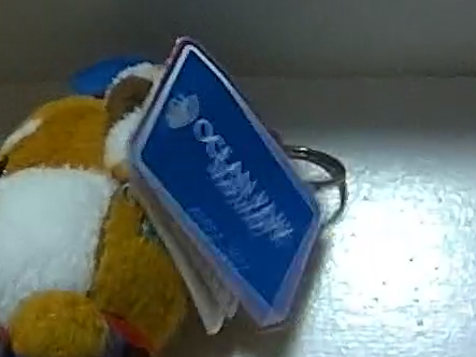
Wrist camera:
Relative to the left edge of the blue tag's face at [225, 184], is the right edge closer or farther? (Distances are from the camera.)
farther
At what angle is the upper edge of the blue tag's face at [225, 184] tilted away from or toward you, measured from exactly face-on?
away by 2 degrees
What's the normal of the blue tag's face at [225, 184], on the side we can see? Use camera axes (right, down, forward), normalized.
(0.66, -0.03, -0.75)
